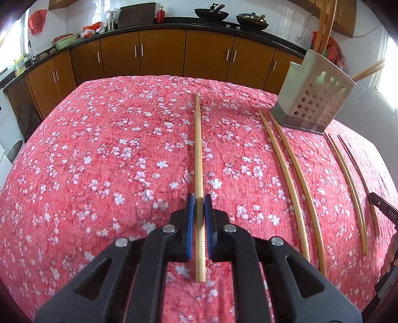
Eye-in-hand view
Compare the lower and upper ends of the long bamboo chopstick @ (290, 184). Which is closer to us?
Lower.

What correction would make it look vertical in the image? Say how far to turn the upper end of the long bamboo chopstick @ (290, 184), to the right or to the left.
Turn it right by 17 degrees.

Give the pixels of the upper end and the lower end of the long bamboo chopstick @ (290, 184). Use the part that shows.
(258, 110) and (306, 262)

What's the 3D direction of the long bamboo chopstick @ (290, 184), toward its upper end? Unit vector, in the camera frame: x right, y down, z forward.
[0.01, -0.78, 0.63]

